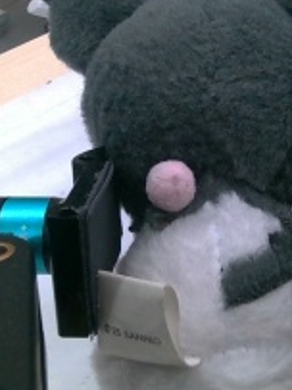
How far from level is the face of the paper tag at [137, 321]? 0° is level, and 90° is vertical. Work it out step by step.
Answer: Normal (right, down, forward): [-0.42, 0.27, -0.86]
Up: [-0.10, -0.52, -0.85]
Result: 50 deg
